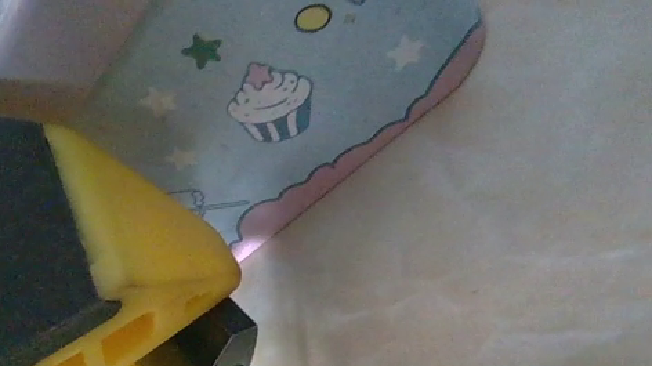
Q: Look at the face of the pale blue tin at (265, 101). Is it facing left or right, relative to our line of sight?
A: right
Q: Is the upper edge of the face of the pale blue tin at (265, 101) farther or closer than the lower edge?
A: closer
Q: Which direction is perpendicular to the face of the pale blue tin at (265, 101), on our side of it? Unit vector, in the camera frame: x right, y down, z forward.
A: (0.32, 0.75, -0.58)
